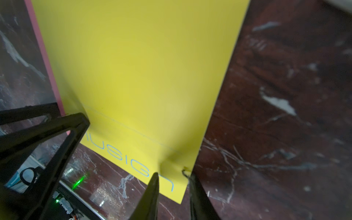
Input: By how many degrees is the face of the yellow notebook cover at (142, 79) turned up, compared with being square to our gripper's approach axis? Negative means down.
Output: -1
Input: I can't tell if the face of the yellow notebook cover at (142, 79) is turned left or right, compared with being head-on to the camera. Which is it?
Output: left
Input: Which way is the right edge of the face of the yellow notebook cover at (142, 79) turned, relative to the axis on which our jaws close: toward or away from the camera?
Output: toward
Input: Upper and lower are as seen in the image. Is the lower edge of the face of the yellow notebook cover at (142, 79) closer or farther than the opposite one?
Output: farther
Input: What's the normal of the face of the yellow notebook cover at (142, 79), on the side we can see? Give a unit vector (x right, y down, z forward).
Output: (-0.34, 0.44, -0.83)
